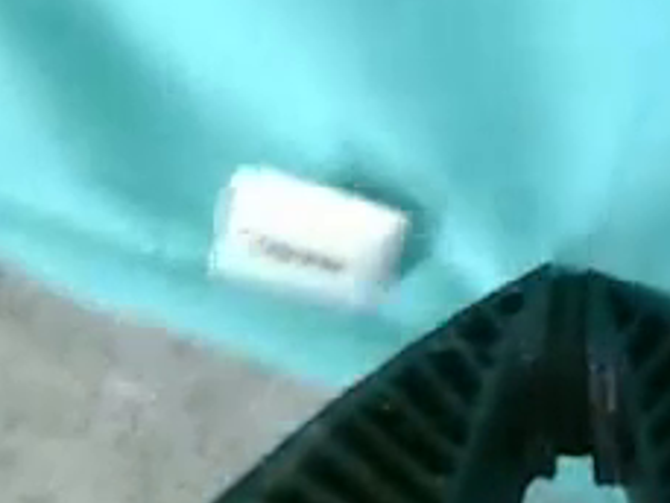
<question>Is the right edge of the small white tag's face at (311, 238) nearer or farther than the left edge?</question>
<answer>nearer</answer>
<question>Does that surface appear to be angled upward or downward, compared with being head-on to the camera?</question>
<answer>down</answer>
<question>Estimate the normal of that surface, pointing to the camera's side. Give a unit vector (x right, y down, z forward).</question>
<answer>[-0.40, 0.60, -0.69]</answer>
